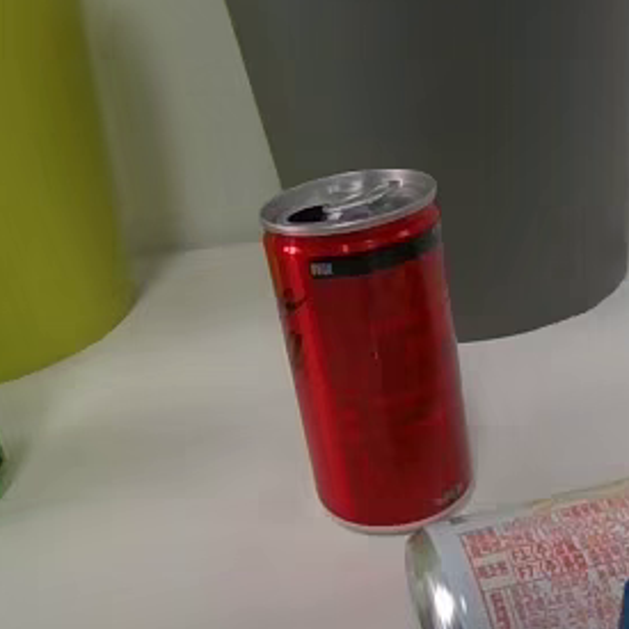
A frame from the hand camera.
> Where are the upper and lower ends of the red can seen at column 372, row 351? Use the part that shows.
column 339, row 175 and column 404, row 529
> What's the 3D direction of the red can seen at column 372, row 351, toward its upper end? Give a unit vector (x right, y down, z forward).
x=-0.19, y=-0.91, z=-0.38
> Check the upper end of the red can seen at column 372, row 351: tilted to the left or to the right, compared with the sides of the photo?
to the left
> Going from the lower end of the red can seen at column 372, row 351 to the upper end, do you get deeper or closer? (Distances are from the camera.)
closer
